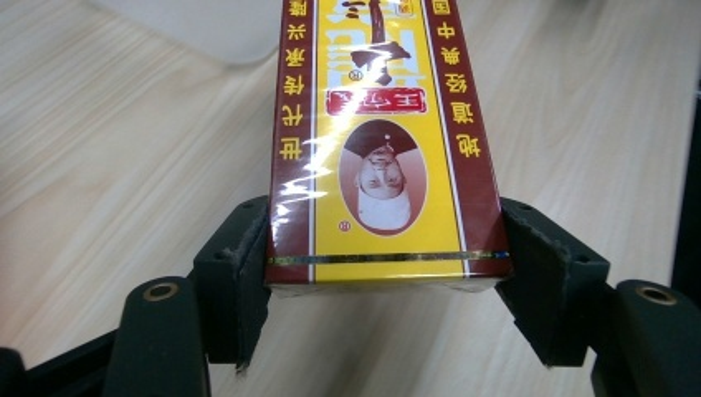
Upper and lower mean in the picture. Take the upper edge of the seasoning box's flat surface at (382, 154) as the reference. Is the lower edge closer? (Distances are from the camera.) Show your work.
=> Normal (right, down, forward): x=0.02, y=-0.39, z=-0.92
Result: yes
